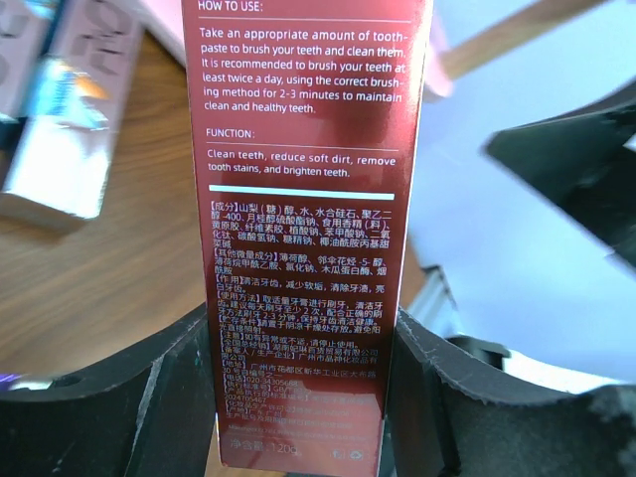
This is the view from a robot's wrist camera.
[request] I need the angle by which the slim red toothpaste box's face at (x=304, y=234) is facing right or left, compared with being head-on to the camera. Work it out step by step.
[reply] Normal (right, down, forward): x=-0.08, y=0.30, z=-0.95
Result: Left by 7°
